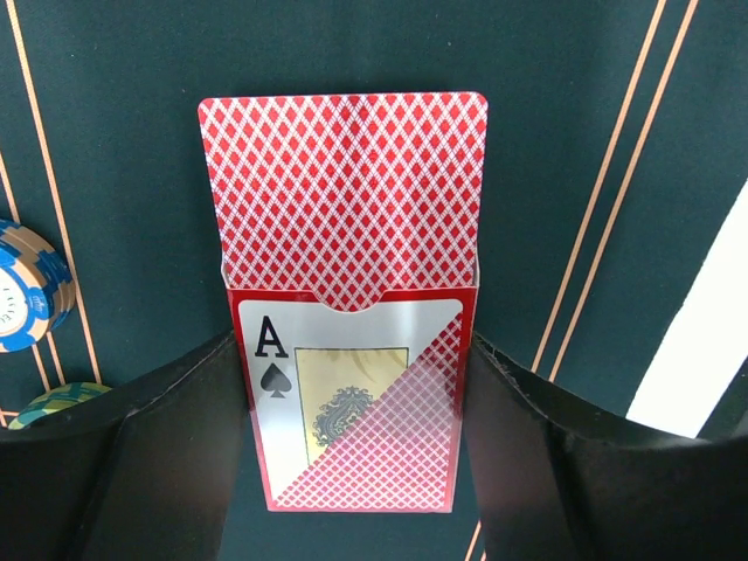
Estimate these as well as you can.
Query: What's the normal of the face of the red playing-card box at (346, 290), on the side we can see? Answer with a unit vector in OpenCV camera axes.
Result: x=-0.03, y=0.43, z=-0.90
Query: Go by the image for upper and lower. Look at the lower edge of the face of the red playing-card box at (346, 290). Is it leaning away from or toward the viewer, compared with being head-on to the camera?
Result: away from the viewer
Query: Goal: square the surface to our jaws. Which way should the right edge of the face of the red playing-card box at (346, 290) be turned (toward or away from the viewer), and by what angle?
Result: turn it 1 degree away from the viewer
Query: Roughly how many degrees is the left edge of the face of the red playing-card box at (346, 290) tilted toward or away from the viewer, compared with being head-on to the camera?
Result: 5 degrees away from the viewer
